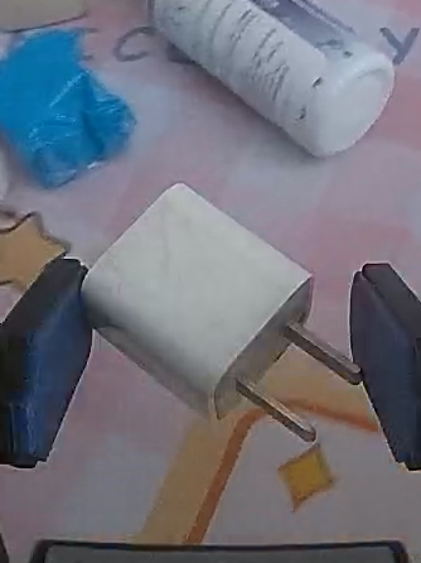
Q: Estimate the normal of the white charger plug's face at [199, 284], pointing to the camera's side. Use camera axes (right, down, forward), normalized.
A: [-0.09, -0.43, -0.90]
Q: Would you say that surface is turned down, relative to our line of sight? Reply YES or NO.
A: NO
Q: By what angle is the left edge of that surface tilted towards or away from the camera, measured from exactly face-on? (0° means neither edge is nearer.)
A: Away by 6 deg.
